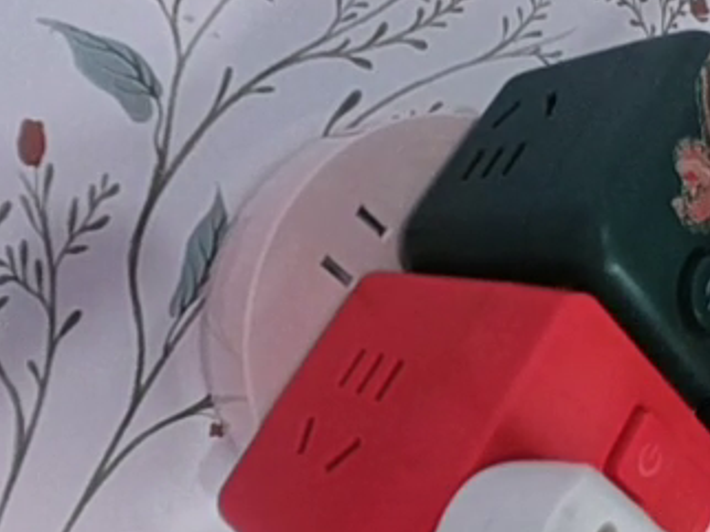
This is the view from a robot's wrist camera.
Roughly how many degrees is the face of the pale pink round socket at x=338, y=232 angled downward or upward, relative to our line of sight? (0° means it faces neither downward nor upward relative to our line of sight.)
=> 5 deg up
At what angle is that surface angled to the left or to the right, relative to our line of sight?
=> 20 deg right
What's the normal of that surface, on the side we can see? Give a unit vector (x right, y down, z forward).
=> (0.36, -0.05, -0.93)
